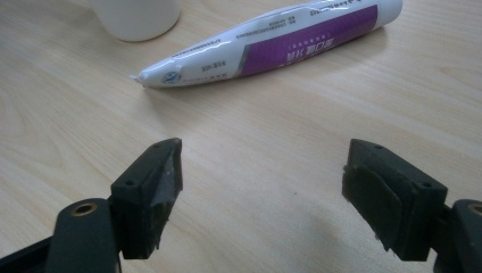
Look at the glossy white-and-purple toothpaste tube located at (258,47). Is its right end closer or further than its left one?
further
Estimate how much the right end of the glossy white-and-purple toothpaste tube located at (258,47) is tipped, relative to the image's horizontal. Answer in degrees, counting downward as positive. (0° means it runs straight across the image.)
-16
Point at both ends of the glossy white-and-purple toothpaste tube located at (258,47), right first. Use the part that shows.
(403,6) and (135,83)
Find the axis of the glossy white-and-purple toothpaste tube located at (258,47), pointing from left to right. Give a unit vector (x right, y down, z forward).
x=0.94, y=-0.31, z=0.14
